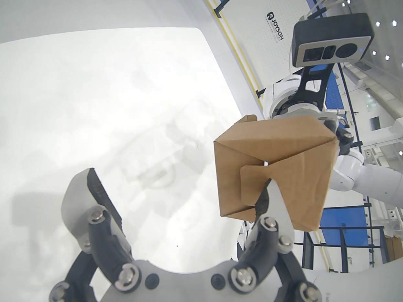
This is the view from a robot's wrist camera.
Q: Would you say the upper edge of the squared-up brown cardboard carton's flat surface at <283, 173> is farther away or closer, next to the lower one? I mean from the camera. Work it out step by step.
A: Normal (right, down, forward): x=-0.38, y=0.34, z=-0.86
Result: closer
